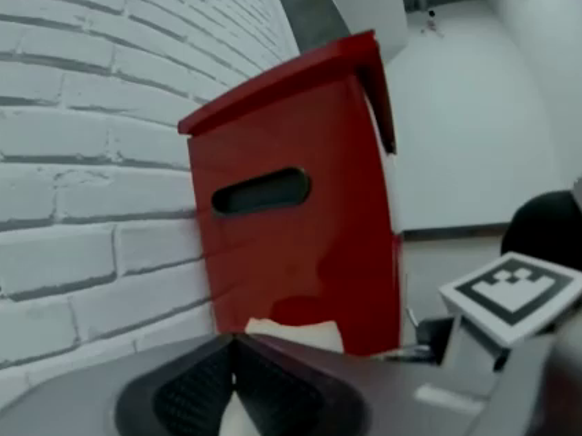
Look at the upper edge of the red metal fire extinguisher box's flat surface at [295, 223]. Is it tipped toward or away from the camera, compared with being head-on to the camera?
Toward.
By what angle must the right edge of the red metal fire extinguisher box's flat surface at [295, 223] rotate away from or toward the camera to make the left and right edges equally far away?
Turn it away from the camera by 23 deg.
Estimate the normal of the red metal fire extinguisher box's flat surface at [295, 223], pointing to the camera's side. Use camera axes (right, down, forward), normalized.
[-0.40, 0.11, -0.91]
